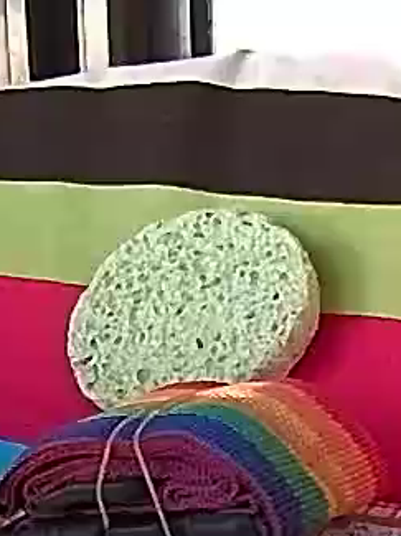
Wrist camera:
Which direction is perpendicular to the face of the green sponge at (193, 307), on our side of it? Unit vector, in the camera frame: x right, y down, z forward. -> [-0.41, -0.52, -0.75]
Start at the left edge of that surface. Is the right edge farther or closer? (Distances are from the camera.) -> Closer
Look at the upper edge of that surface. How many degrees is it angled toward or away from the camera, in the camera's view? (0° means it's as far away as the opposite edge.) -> Away from the camera by 33°
